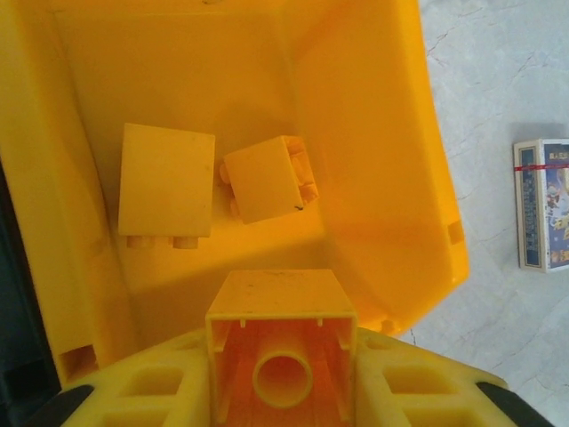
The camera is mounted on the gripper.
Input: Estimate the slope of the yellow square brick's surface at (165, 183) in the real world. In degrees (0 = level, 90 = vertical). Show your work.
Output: Normal (right, down, forward): [0.38, -0.01, -0.93]
Up: [0.40, 0.00, -0.92]
Result: 2°.
